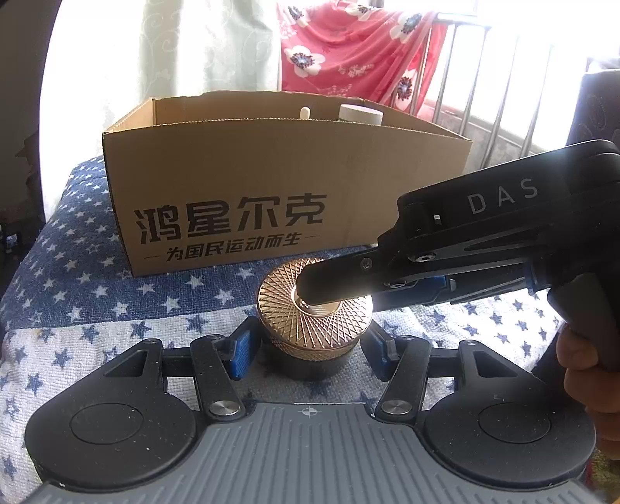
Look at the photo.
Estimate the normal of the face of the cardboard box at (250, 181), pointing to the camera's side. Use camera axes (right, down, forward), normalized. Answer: [0.35, 0.60, -0.72]
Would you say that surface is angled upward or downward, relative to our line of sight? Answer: downward
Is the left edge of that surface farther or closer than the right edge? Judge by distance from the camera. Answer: closer
